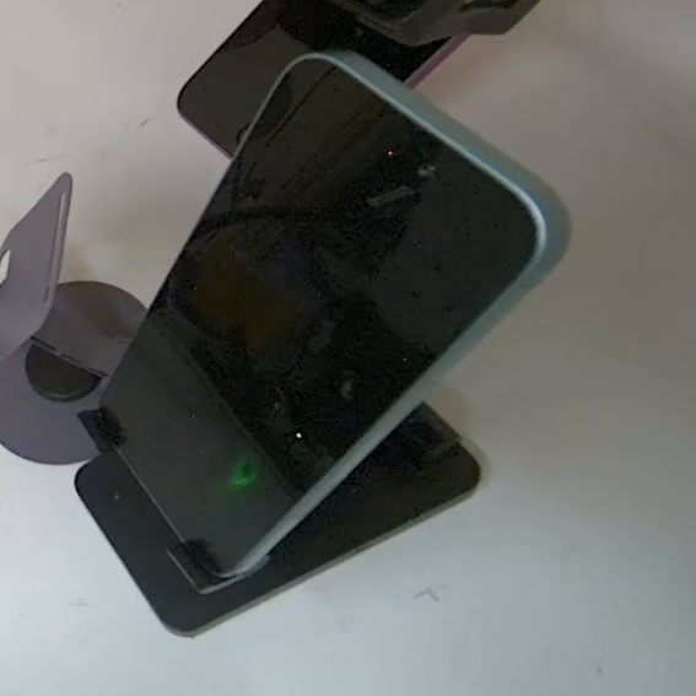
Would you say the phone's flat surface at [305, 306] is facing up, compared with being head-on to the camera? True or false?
false
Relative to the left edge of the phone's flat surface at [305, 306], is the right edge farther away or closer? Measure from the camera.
closer
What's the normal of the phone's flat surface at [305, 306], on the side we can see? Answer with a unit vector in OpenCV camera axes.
x=-0.64, y=0.19, z=-0.75
